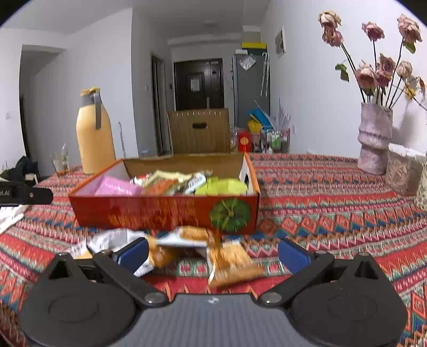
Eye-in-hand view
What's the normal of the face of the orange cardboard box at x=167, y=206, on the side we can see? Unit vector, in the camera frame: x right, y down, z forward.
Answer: [-0.07, 0.38, -0.92]
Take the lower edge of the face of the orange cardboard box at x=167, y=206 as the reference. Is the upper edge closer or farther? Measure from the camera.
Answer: closer
